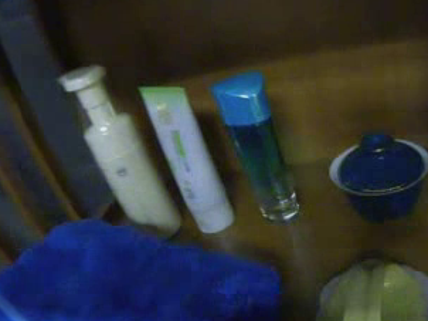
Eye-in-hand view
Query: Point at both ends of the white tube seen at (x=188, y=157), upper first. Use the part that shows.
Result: (x=159, y=82) and (x=220, y=231)
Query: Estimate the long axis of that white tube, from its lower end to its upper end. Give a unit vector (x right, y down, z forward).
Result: [-0.31, -0.89, -0.34]
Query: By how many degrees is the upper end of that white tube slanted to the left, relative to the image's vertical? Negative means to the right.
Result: 22
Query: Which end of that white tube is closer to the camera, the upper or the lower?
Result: upper
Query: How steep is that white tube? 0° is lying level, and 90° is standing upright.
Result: 82 degrees
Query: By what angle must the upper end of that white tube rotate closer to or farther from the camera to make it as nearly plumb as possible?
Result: turn it 7 degrees closer to the camera
